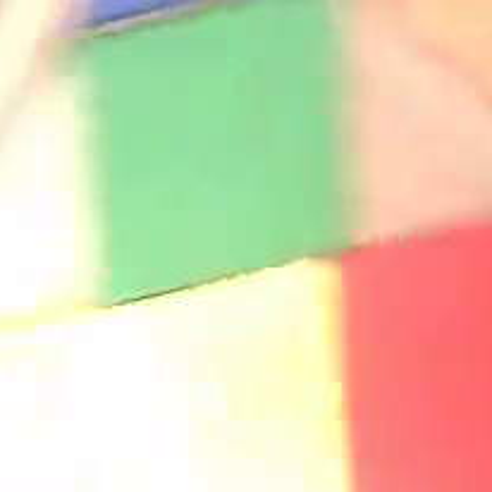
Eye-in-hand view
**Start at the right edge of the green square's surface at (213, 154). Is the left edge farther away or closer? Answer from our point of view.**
Closer

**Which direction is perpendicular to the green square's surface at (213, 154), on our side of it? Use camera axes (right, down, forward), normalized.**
[0.23, 0.15, -0.96]

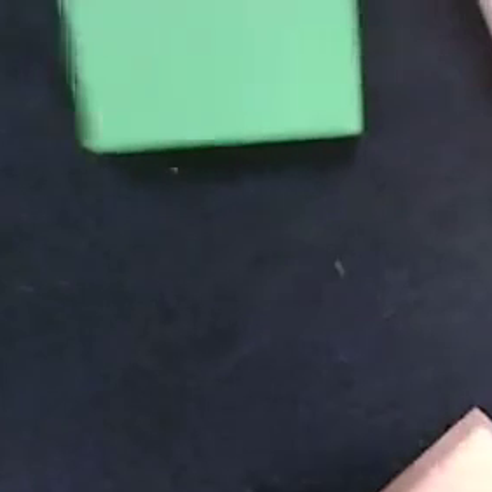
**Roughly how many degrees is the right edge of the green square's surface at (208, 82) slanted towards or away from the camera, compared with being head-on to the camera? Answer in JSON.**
{"direction": "towards", "degrees": 6}

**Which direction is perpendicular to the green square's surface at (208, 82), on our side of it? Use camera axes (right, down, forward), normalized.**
[-0.06, 0.20, -0.98]

